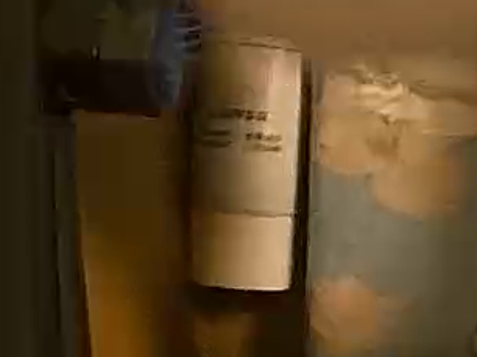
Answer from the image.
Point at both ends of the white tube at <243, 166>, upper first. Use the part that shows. <254, 42> and <234, 289>
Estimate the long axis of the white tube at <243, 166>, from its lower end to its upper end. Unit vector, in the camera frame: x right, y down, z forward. [0.09, -1.00, -0.02]
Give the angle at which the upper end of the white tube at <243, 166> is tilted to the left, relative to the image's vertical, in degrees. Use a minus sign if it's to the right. -5
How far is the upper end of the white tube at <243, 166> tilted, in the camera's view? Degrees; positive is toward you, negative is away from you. 1
